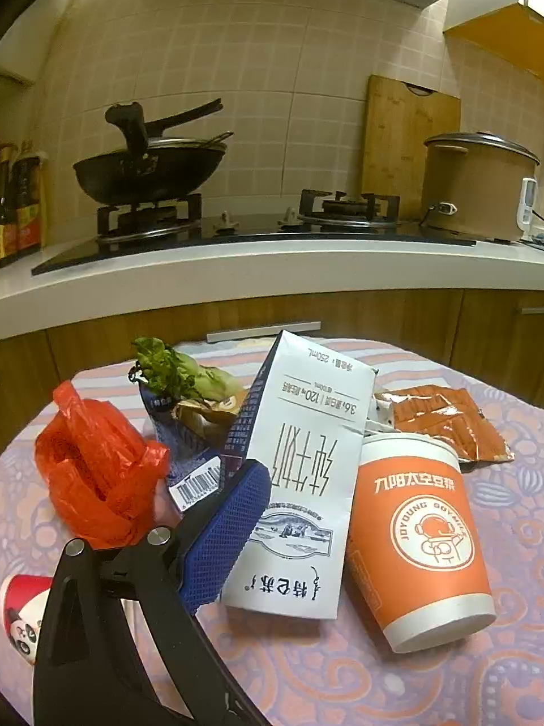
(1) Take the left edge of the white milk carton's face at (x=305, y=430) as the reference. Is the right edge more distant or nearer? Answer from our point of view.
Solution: more distant
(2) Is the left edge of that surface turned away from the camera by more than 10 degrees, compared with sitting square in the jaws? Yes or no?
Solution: no
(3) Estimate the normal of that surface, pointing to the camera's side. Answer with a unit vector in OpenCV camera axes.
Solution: x=0.14, y=-0.29, z=-0.95
